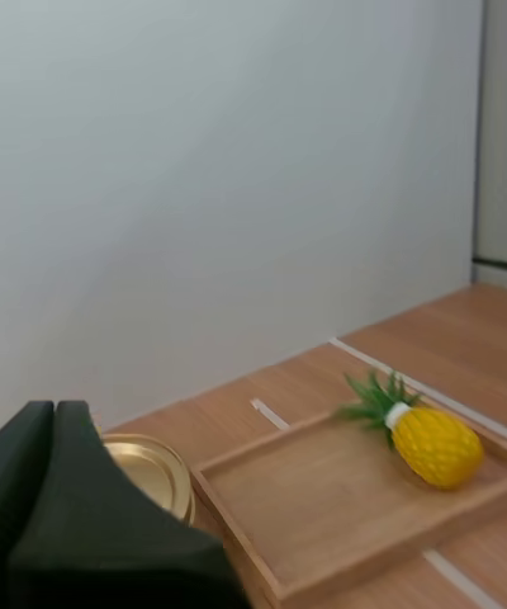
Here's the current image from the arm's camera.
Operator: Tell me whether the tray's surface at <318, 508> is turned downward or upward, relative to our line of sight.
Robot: Up
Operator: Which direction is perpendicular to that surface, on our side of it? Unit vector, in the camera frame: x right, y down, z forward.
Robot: x=-0.12, y=-0.90, z=-0.43
